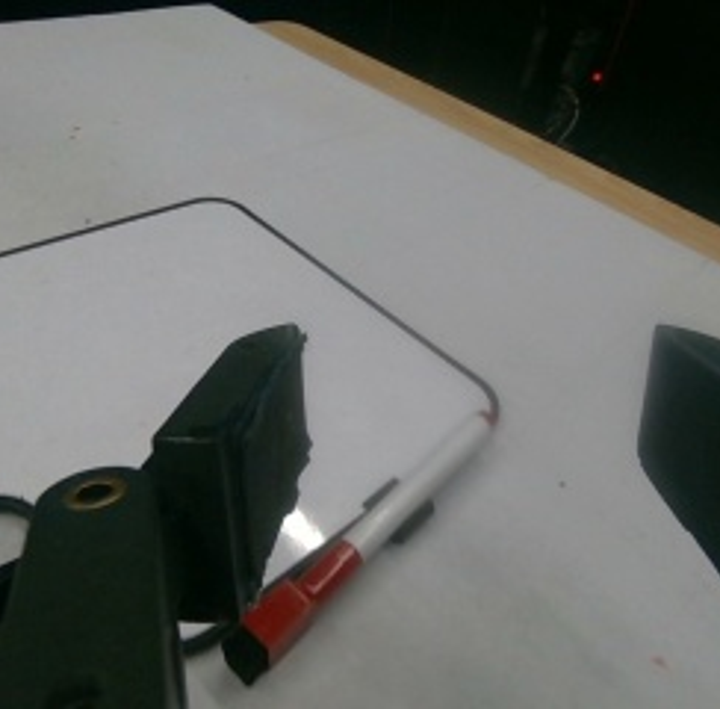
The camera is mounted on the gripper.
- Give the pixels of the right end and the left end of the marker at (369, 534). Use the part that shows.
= (491, 415) and (230, 668)
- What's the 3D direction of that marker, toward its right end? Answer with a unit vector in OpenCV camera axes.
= [0.63, -0.40, 0.67]
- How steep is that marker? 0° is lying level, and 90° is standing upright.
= 4 deg
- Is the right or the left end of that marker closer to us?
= left
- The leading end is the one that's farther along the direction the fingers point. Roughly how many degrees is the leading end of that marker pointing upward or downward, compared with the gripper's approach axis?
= up by 11 deg
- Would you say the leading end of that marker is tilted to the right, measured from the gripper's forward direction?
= yes
